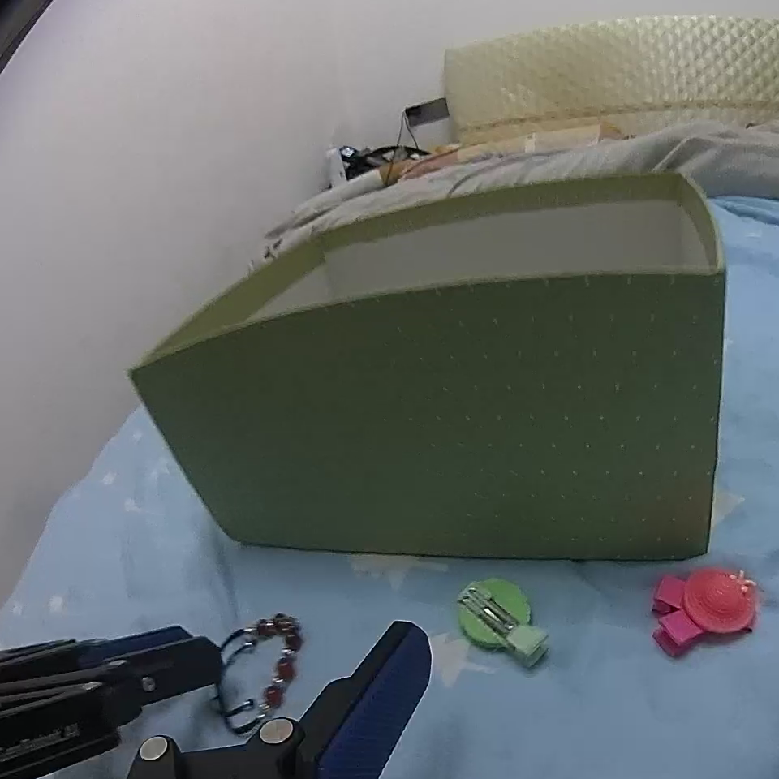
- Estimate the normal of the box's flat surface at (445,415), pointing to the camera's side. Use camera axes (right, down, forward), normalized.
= (-0.43, 0.50, -0.75)
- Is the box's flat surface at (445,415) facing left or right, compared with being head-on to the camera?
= left
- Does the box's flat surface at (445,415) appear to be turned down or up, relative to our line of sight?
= down
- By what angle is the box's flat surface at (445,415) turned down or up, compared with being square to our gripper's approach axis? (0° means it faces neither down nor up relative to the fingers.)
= 26° down
